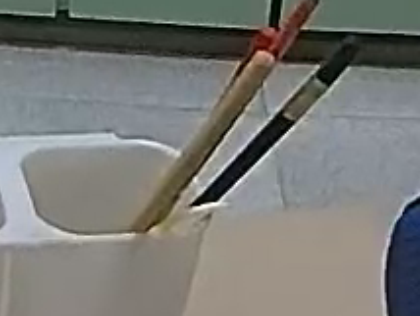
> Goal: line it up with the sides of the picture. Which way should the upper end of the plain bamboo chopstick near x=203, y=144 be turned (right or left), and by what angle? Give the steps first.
Ends: upper x=269, y=51; lower x=135, y=235
Result: Turn it 36° left.
